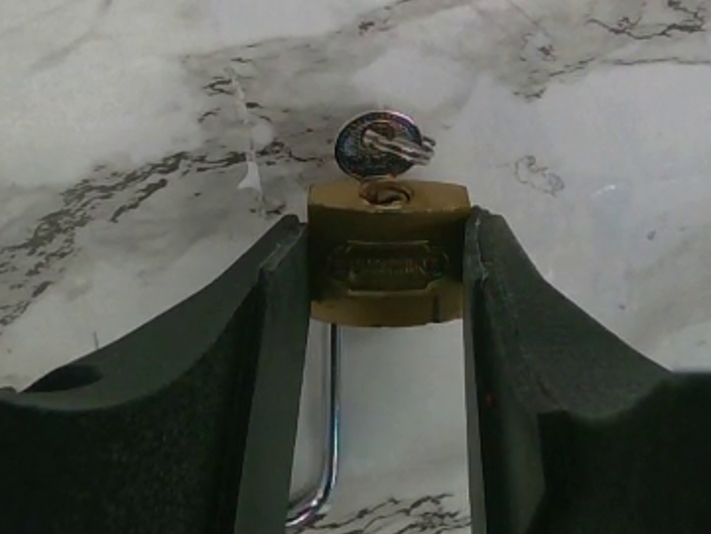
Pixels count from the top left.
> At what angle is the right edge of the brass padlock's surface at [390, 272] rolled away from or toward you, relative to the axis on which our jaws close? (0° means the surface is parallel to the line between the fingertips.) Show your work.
Normal (right, down, forward): [-0.03, 0.23, -0.97]
Line between the fingertips: [1.00, 0.00, -0.08]
Result: 3 degrees away
